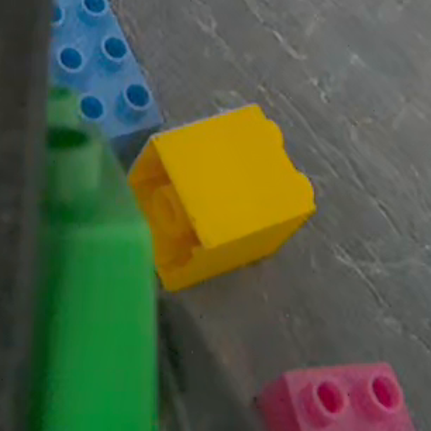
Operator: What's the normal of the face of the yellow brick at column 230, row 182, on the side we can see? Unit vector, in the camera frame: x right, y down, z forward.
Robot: [0.38, -0.40, -0.84]
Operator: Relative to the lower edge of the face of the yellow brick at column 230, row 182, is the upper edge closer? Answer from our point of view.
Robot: no
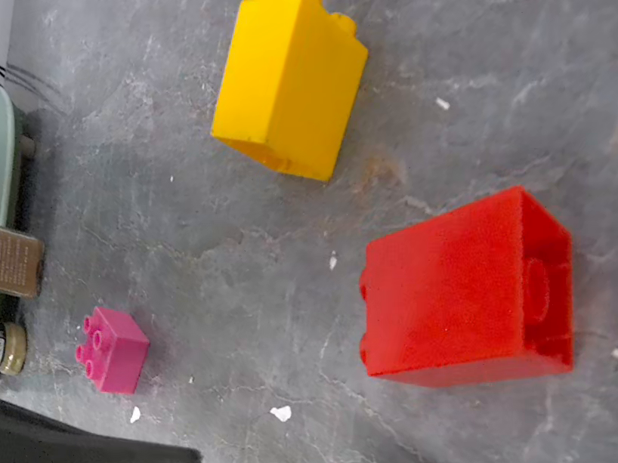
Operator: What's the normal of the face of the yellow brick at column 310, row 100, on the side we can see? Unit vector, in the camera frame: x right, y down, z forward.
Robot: [0.64, 0.17, -0.75]
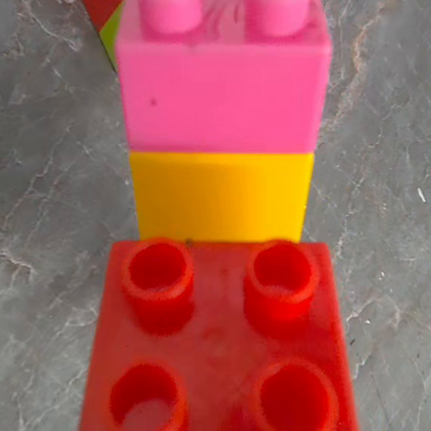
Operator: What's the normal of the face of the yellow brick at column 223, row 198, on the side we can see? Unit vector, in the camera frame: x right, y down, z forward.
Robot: [0.04, 0.70, -0.71]
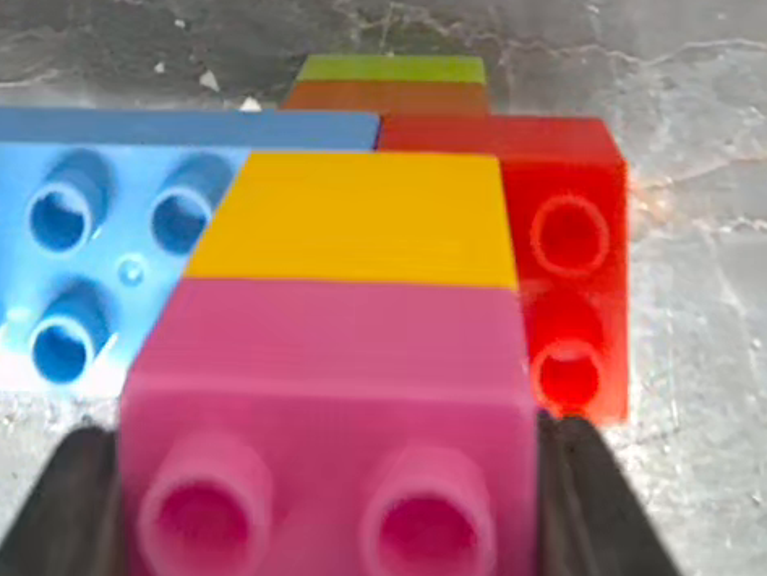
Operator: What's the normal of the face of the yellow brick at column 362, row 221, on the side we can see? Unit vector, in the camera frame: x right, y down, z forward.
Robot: [0.01, -0.92, -0.39]
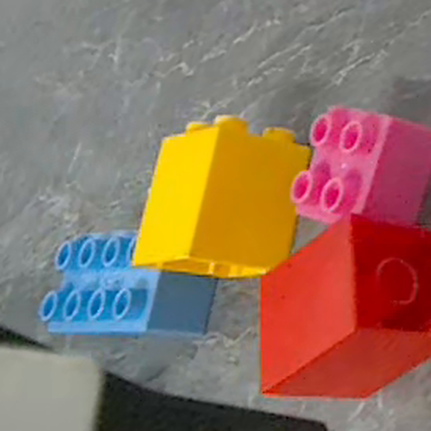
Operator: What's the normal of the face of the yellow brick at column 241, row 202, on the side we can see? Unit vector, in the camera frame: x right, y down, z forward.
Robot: [0.48, -0.04, -0.87]
